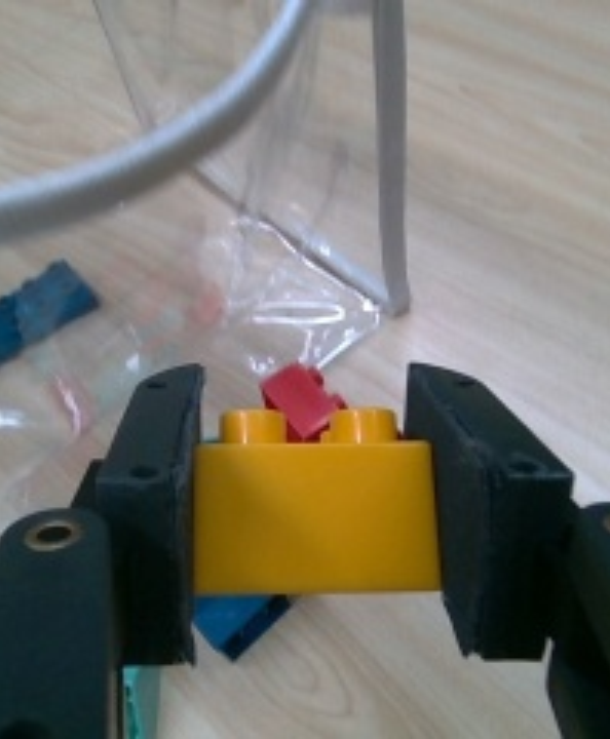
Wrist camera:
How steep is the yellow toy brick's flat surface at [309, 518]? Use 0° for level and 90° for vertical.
21°
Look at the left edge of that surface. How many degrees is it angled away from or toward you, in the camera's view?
Toward by 4°
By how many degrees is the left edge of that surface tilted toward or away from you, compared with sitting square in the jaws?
Away by 2°
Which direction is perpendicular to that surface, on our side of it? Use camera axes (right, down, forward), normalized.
[0.06, -0.21, -0.97]
